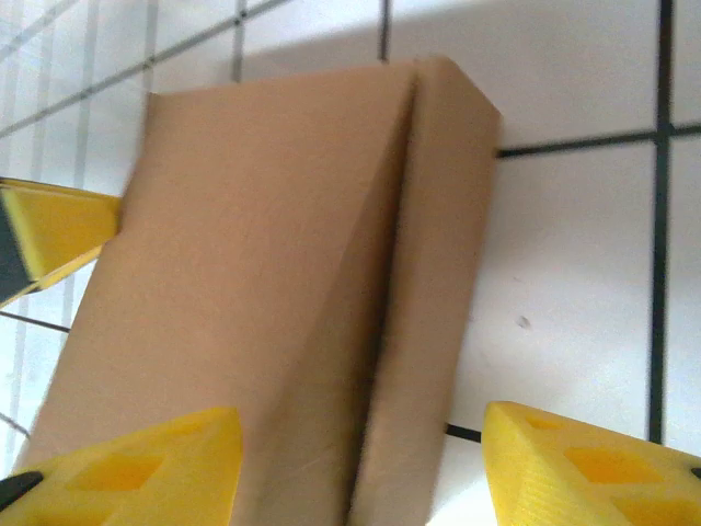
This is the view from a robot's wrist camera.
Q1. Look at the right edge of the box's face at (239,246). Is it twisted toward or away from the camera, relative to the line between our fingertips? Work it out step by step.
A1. Normal (right, down, forward): x=-0.55, y=-0.25, z=-0.80
Line between the fingertips: x=1.00, y=-0.02, z=-0.01
Result: toward the camera

